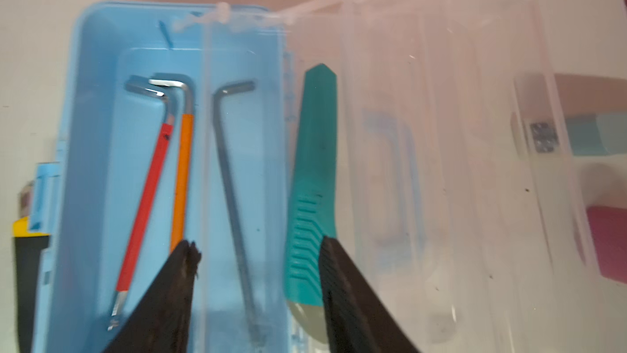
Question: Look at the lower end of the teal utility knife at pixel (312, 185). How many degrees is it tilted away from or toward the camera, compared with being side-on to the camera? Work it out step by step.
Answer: Ends: lower (298, 336); upper (323, 64)
Axis, upper to lower (right, down, forward): x=-0.13, y=0.99, z=-0.05
Result: toward the camera by 2 degrees

